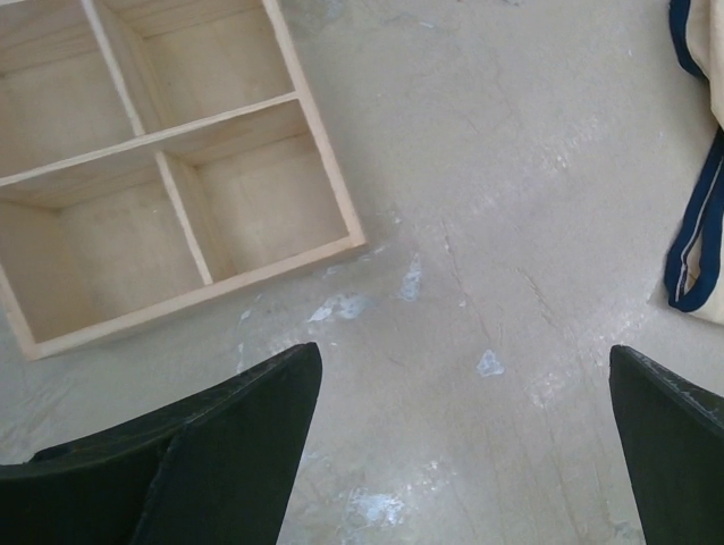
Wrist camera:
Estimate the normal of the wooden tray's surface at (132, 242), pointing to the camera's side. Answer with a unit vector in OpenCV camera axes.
x=-0.08, y=0.00, z=-1.00
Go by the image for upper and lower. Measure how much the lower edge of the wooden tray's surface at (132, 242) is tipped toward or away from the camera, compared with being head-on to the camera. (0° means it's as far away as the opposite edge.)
Toward by 3 degrees
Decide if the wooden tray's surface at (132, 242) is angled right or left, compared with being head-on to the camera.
Left
